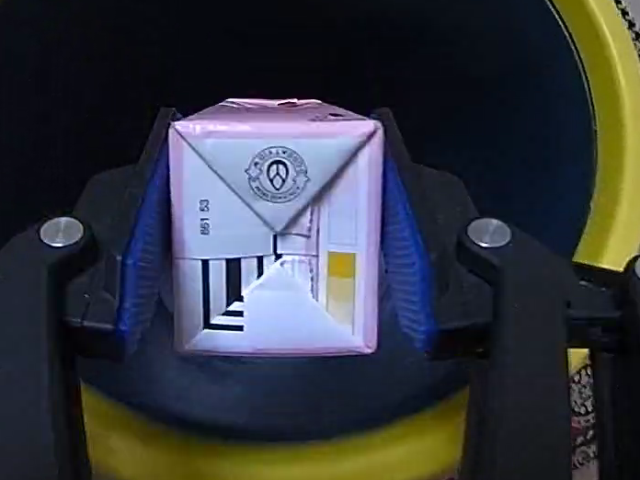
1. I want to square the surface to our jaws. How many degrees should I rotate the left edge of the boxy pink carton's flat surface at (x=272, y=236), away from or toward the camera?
Turn it away from the camera by 1 degree.
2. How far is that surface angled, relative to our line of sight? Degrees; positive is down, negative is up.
6
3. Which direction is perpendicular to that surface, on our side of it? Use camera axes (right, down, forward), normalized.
x=0.10, y=0.11, z=-0.99
